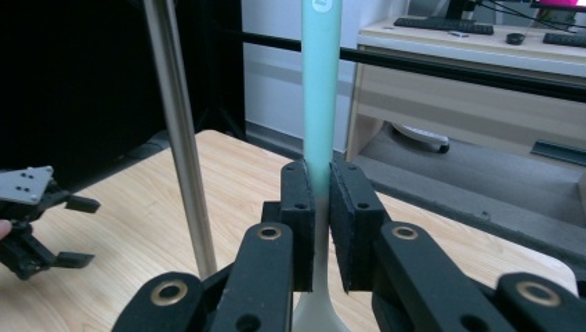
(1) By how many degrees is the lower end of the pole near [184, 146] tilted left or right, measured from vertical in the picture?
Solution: 10 degrees right
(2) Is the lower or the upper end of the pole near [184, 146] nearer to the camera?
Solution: upper
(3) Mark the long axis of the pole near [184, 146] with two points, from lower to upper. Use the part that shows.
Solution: [208, 277] and [158, 0]
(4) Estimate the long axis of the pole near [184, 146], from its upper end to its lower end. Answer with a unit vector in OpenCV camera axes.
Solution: x=-0.04, y=0.83, z=0.56
